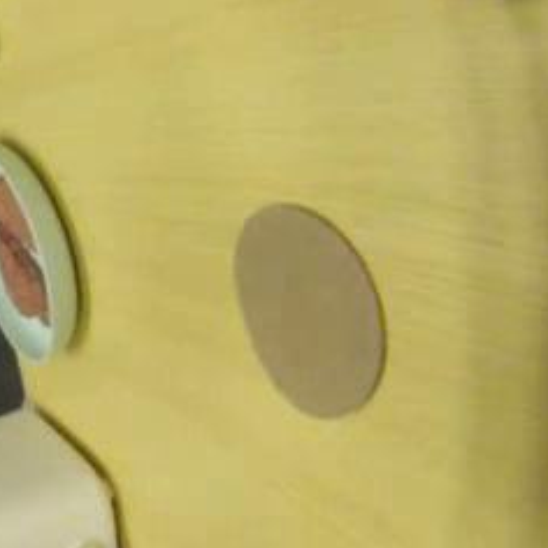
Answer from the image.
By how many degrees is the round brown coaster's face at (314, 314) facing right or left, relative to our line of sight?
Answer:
Left by 51 degrees.
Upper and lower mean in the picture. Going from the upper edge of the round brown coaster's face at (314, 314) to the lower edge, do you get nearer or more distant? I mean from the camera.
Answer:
More distant.
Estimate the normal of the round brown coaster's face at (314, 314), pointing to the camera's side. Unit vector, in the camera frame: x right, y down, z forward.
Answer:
(-0.79, 0.19, -0.59)
